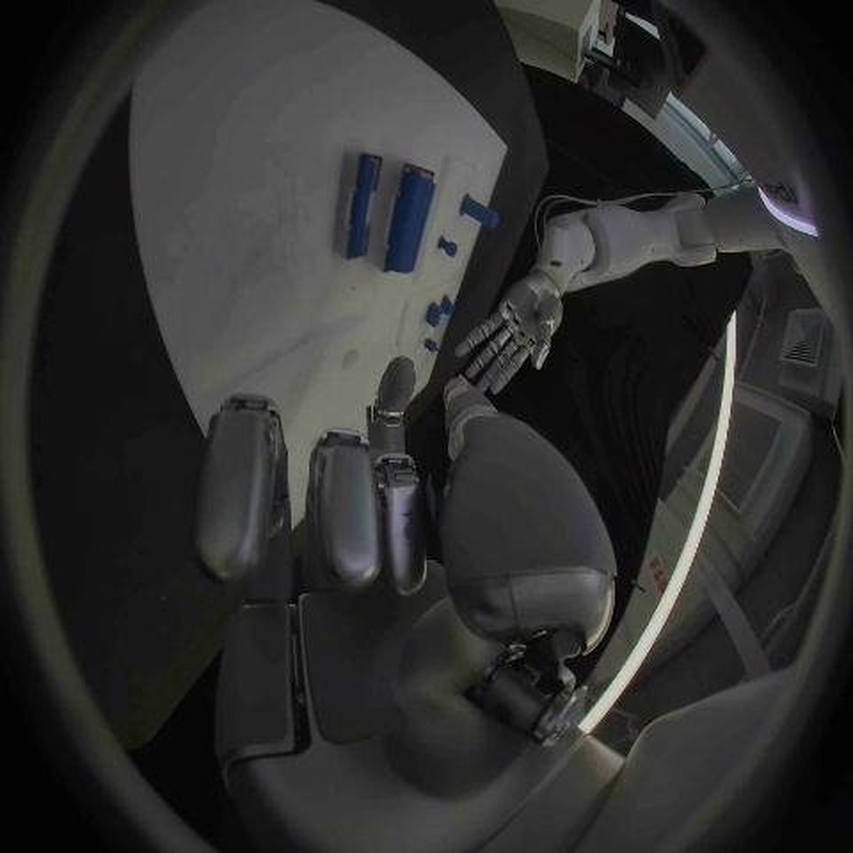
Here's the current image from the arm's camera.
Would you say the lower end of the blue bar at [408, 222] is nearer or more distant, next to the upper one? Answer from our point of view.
More distant
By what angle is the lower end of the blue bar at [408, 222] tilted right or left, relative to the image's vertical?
Left by 13 degrees
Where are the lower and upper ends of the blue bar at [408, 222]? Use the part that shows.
[397, 274] and [421, 169]
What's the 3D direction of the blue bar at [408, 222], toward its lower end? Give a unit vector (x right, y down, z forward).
(-0.30, 0.61, 0.73)
